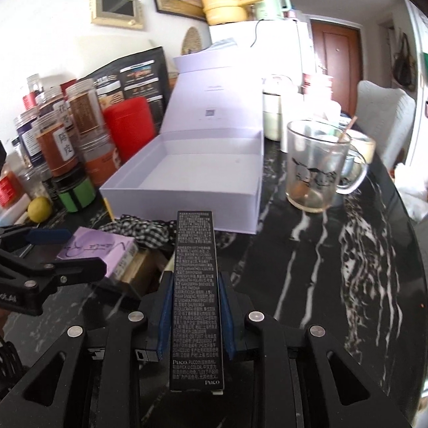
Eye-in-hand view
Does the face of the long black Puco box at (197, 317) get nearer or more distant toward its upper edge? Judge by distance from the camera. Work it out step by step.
Normal (right, down, forward): (0.04, -0.72, -0.69)
Result: More distant.
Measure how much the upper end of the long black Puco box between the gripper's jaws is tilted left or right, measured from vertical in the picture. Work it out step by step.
Ends: upper (195, 211); lower (196, 391)
Result: 0°.
